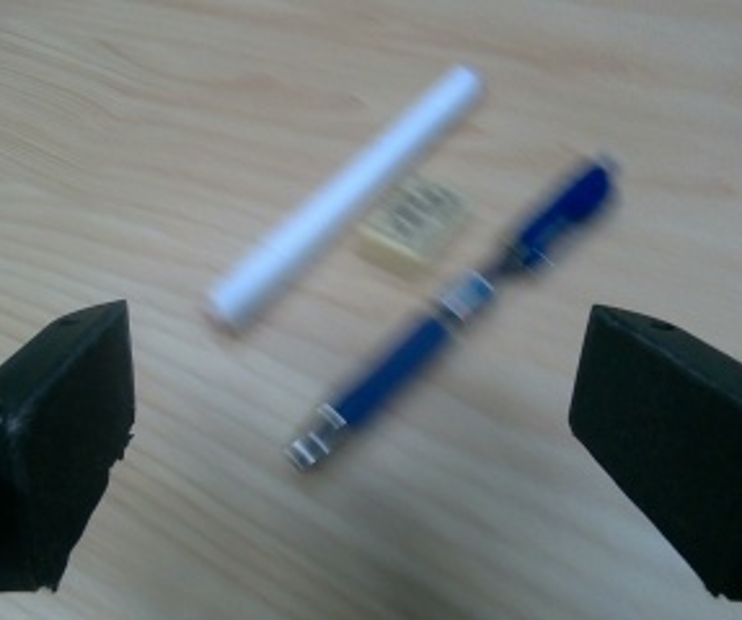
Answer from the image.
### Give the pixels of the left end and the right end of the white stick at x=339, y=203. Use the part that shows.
x=214, y=320 and x=477, y=74

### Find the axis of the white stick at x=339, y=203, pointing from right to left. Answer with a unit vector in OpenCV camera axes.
[-0.59, 0.65, -0.47]

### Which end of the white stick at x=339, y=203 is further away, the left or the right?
the right end

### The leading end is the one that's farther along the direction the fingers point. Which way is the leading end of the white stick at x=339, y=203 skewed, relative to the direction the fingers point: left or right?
right

